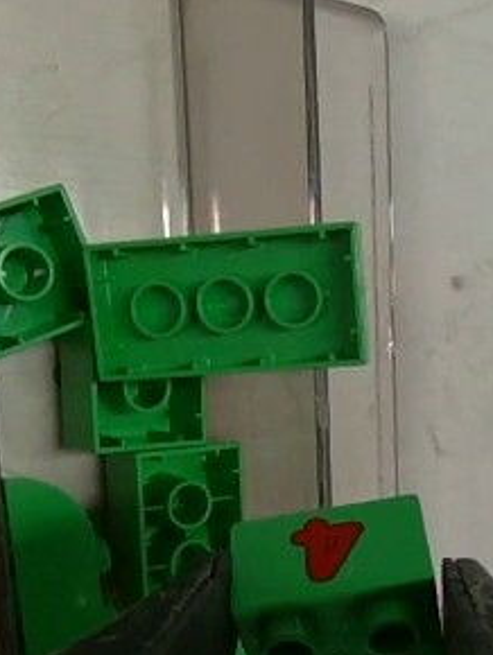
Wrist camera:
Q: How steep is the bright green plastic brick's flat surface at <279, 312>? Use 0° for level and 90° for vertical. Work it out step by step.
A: Normal (right, down, forward): x=-0.31, y=0.11, z=-0.94
Up: x=0.53, y=-0.02, z=-0.85
Result: 51 degrees
